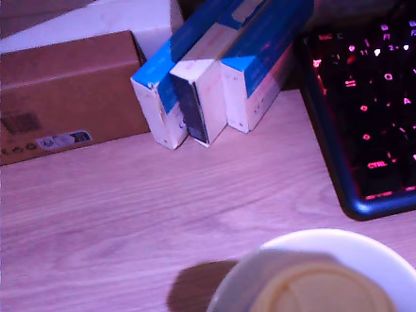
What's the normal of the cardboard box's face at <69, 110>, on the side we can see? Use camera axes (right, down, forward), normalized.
x=0.20, y=0.72, z=-0.66
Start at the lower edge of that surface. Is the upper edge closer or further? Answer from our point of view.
closer
